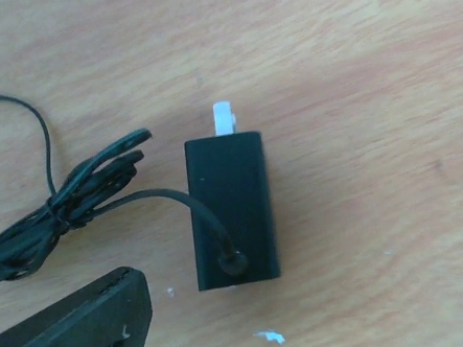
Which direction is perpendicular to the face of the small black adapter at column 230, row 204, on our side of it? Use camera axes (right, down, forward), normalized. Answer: x=-0.18, y=-0.17, z=-0.97
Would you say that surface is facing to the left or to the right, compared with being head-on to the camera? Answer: Left.
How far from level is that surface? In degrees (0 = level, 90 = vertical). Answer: 3 degrees.
